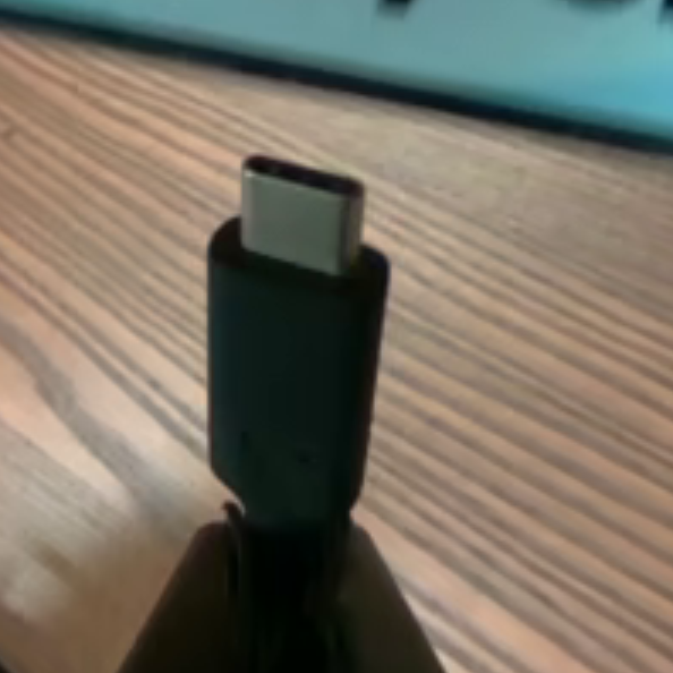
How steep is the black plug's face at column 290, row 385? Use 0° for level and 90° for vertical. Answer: 34 degrees
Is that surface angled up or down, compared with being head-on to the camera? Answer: down
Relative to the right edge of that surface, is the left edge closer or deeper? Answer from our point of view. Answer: deeper
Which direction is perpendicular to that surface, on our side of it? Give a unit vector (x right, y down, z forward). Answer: [-0.18, 0.48, -0.86]
